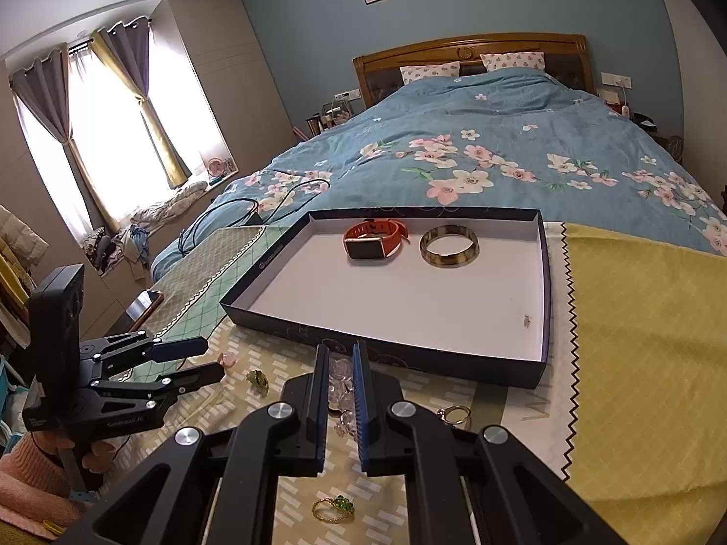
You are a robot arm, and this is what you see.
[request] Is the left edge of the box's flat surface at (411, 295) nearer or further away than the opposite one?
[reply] further away
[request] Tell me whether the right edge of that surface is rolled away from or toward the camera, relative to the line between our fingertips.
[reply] toward
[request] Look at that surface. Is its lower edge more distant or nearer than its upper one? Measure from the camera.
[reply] nearer
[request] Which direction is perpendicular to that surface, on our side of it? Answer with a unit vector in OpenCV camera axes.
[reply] x=-0.26, y=-0.76, z=-0.60
